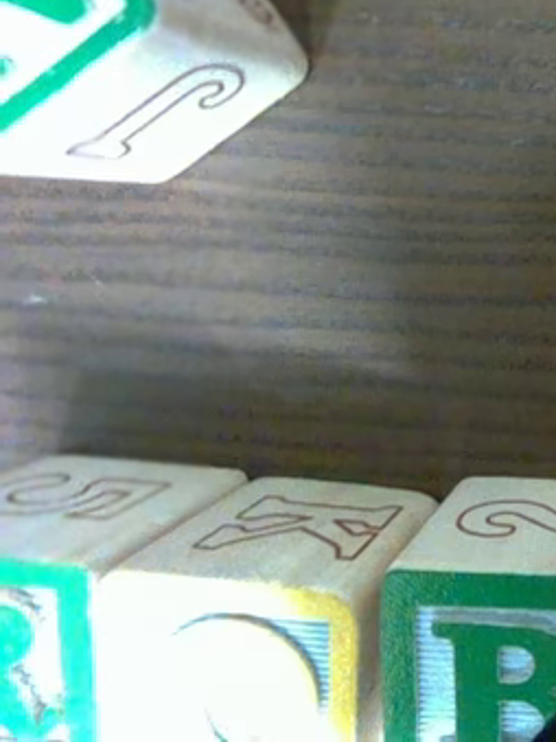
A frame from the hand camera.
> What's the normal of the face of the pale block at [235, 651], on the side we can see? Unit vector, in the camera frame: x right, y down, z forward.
[-0.48, 0.19, -0.85]
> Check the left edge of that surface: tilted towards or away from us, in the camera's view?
Away from us
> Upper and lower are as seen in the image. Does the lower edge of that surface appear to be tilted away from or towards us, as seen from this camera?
Away from us
